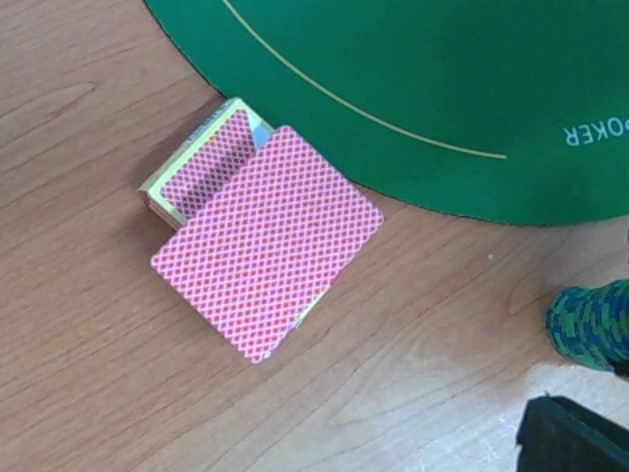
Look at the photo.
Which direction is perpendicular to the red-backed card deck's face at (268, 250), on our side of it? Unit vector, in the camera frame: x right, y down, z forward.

(0.31, -0.13, -0.94)

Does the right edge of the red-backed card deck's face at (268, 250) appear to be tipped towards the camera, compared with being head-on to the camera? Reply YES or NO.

NO

